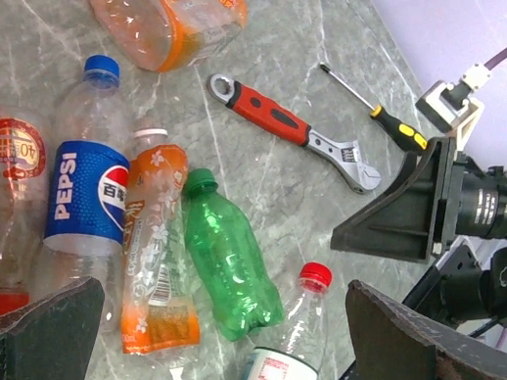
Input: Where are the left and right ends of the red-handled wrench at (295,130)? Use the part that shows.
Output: (208,79) and (380,180)
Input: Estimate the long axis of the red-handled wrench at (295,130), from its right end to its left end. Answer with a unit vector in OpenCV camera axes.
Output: (-0.82, -0.40, -0.41)
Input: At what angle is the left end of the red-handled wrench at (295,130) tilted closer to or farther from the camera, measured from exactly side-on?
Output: Closer by 27 deg
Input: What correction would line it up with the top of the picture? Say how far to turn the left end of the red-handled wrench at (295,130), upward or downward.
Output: Turn it down by 31 deg
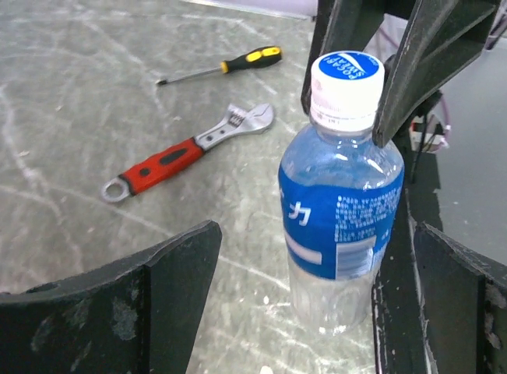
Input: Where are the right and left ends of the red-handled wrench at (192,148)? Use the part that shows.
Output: (270,104) and (103,199)
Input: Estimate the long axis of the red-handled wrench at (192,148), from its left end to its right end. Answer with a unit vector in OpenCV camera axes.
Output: (0.78, -0.55, 0.30)
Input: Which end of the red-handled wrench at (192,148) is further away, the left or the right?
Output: Right
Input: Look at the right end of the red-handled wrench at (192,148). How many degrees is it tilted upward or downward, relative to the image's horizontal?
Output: Up by 30 deg
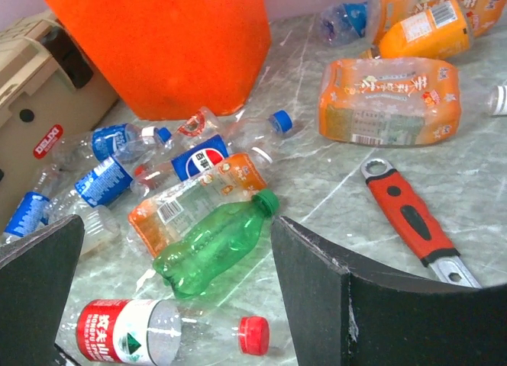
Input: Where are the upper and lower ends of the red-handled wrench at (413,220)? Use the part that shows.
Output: (369,159) and (466,292)
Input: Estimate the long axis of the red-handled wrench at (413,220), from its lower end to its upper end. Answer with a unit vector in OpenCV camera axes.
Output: (-0.24, -0.72, 0.65)
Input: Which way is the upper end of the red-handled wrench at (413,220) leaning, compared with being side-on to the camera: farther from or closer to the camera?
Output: Farther
